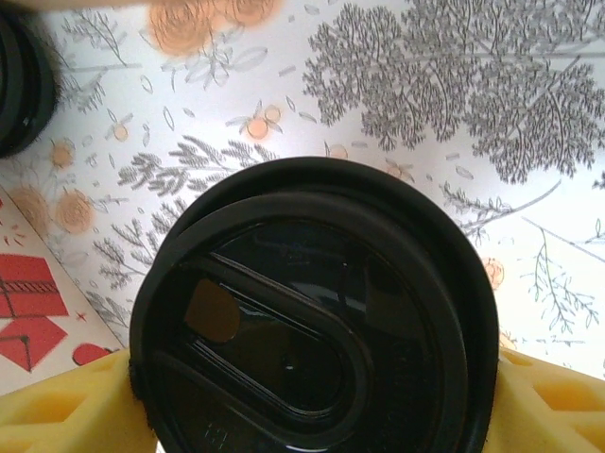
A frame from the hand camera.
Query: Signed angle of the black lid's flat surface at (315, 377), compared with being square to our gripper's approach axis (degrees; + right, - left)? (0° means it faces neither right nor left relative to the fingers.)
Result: -19
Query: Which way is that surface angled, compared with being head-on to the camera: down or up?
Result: Down
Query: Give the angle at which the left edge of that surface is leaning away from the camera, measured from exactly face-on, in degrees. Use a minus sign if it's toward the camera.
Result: 18
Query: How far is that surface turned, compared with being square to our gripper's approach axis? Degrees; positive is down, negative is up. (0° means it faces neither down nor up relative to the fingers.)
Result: -20
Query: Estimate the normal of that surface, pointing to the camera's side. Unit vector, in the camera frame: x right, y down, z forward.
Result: (-0.31, 0.09, -0.95)
